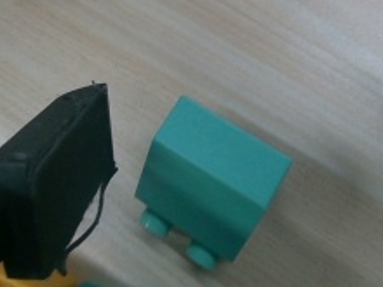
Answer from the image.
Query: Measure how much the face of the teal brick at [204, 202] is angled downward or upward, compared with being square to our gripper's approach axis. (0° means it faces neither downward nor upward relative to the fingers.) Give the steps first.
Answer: Normal (right, down, forward): x=-0.44, y=0.45, z=-0.77
Fingers: x=0.08, y=-0.46, z=0.88
Result: 2 deg downward
